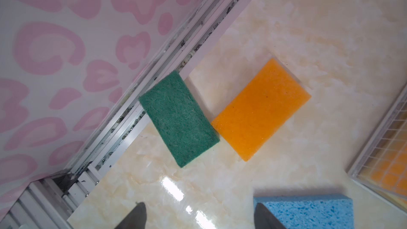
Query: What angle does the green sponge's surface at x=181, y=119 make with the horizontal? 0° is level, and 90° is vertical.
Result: 1°
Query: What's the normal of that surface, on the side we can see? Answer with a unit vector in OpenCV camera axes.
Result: x=-0.07, y=-0.07, z=-0.99
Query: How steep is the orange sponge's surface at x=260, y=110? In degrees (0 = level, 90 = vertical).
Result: 0°
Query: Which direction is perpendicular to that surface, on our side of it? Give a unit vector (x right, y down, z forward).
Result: x=-0.09, y=-0.08, z=-0.99
